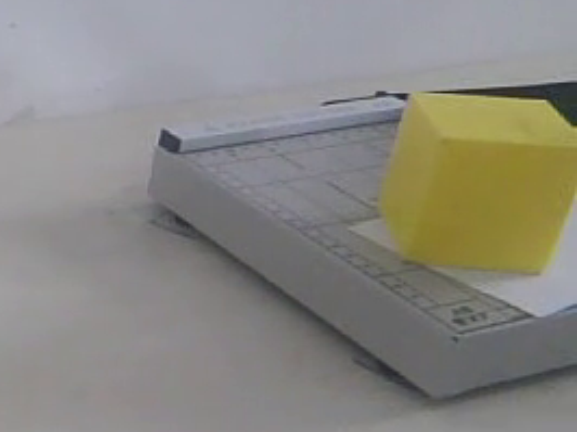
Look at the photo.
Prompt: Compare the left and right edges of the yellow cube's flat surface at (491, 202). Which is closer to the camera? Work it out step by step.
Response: Normal (right, down, forward): (0.13, 0.42, -0.90)
Result: the left edge

